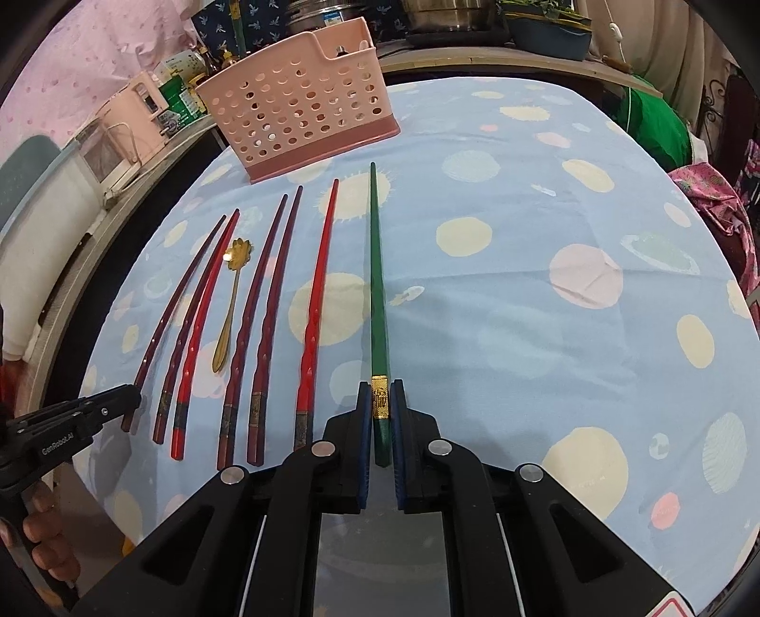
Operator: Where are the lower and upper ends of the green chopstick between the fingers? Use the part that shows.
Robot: (383,467) and (373,162)
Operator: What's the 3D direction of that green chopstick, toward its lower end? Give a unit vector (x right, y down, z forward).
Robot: [0.03, 0.79, -0.61]
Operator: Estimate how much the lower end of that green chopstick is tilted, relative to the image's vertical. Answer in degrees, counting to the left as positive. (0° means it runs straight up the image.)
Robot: -2
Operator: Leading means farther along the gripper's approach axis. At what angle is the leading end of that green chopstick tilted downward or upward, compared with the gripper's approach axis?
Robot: Up by 40°.
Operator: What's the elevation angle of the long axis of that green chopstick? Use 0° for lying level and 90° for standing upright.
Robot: 4°.
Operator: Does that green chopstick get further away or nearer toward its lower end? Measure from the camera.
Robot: Nearer.
